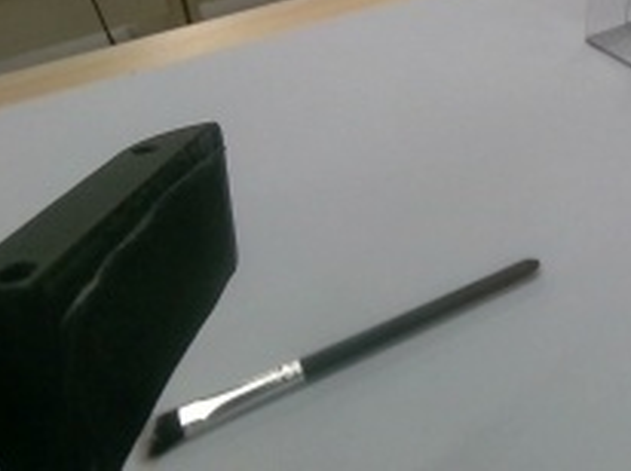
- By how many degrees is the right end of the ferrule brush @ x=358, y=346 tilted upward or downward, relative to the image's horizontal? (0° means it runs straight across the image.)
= 25 deg up.
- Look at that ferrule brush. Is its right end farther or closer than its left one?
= Farther.
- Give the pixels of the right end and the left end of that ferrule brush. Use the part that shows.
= x=540, y=263 and x=144, y=443
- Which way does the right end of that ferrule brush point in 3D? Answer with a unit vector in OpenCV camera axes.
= [0.93, -0.34, 0.13]
